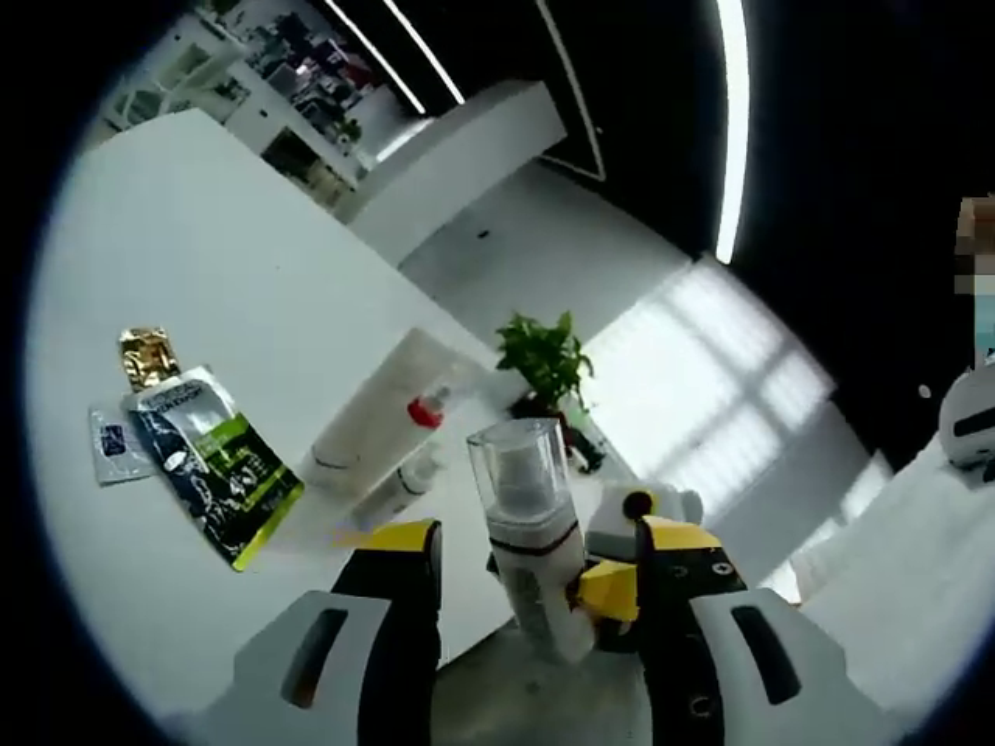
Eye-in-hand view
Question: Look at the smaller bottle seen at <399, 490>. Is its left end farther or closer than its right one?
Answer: farther

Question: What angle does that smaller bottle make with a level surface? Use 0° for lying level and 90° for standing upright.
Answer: 86 deg

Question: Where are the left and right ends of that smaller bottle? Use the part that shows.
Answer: <356, 528> and <443, 451>

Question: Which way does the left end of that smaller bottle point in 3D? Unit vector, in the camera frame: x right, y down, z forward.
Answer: [-0.74, 0.66, 0.10]

